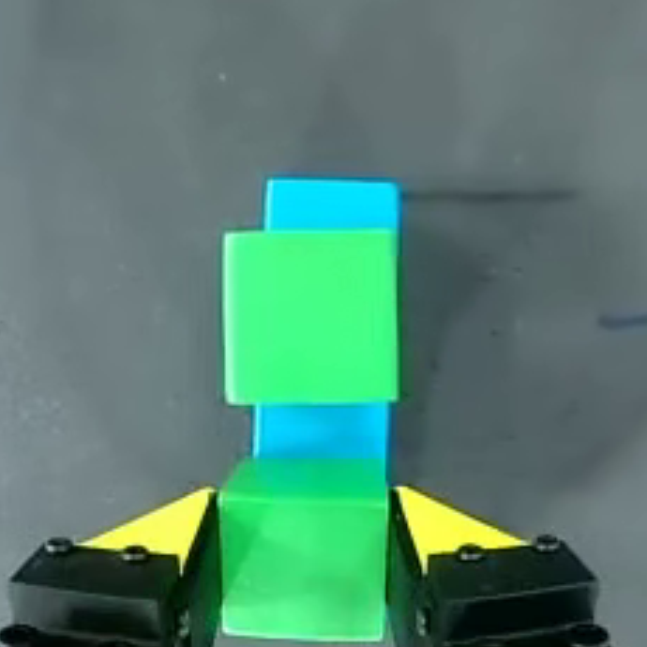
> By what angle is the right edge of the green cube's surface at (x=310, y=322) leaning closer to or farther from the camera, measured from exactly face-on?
4° closer.
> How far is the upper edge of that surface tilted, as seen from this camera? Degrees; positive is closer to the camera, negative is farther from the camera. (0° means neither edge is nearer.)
0
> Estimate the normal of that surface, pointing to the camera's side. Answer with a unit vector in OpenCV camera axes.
x=-0.04, y=0.00, z=-1.00
